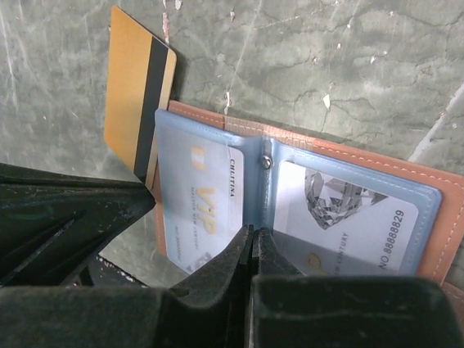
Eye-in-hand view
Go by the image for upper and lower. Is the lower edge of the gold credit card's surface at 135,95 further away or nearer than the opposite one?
Further away.

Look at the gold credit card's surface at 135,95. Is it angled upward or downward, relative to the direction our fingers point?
Up.

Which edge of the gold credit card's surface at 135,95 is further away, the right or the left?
Left.

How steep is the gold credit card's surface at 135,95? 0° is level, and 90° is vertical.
4°.

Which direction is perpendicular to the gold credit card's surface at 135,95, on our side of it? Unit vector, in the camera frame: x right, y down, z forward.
[-0.68, 0.27, -0.69]

